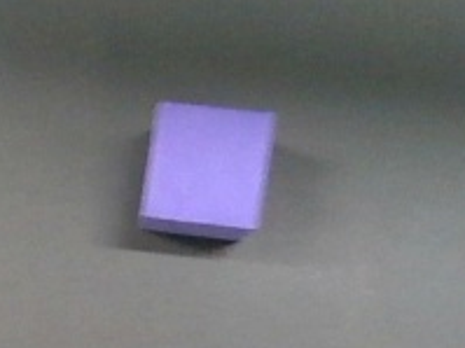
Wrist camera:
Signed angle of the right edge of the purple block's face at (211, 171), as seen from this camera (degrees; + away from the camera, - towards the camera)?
3
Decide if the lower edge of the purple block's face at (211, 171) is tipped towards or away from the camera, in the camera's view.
towards
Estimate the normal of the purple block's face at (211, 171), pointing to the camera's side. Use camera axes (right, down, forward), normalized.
x=0.08, y=-0.21, z=-0.97
